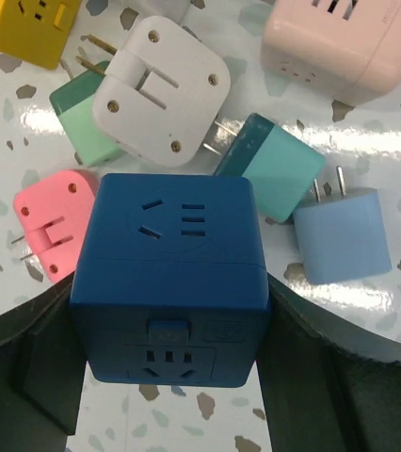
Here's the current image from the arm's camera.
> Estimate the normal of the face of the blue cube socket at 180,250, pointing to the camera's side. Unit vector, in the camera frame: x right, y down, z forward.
x=0.05, y=-0.66, z=-0.75
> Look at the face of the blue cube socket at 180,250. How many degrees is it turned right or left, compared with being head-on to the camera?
right by 1 degree
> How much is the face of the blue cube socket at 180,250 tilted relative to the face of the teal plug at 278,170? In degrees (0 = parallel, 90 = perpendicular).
55 degrees
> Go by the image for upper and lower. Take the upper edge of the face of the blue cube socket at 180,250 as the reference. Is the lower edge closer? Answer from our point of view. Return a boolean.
true
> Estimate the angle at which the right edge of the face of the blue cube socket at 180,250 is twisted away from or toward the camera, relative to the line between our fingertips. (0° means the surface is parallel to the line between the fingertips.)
0 degrees
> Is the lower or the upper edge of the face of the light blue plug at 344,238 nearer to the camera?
upper
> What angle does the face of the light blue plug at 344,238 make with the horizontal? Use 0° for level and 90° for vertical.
1 degree
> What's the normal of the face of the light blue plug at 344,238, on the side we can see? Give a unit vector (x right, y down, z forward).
x=-0.14, y=0.19, z=-0.97
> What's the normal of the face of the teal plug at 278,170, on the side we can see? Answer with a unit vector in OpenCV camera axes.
x=-0.11, y=0.23, z=-0.97
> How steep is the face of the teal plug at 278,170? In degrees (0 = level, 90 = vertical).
2 degrees
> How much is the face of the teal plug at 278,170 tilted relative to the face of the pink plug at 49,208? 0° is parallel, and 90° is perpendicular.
2 degrees
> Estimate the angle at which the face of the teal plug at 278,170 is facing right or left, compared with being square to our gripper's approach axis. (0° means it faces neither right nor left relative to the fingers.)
left by 13 degrees
